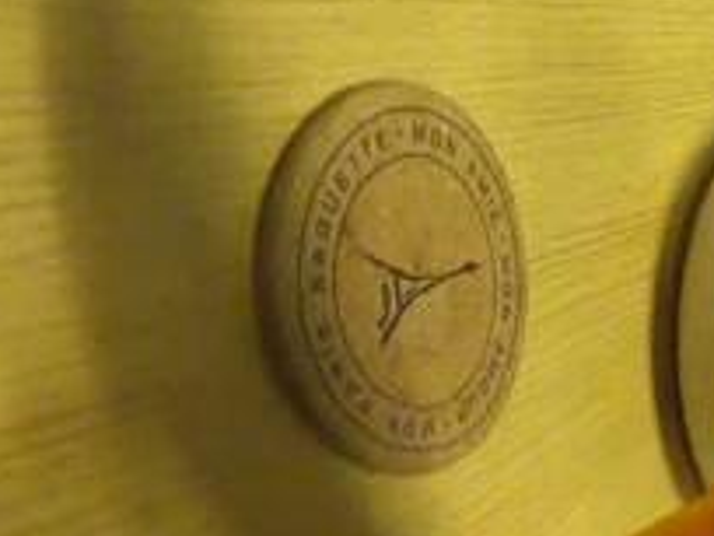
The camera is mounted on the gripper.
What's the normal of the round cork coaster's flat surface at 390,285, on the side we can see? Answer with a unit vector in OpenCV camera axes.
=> x=0.76, y=0.02, z=-0.65
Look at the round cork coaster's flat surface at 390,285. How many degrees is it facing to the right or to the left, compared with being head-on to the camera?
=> Right by 51 deg
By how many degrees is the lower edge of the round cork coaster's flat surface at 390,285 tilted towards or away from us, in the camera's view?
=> Away by 2 deg
